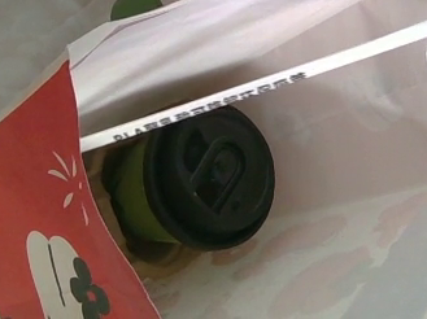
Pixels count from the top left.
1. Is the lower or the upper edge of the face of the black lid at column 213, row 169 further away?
Upper.
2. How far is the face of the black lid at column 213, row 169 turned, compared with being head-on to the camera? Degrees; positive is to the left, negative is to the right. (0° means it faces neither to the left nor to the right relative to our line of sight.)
-33
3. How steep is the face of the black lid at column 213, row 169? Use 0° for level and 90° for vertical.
5 degrees.
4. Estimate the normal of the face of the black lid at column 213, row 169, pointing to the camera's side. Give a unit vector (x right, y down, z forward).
[0.54, -0.21, -0.82]
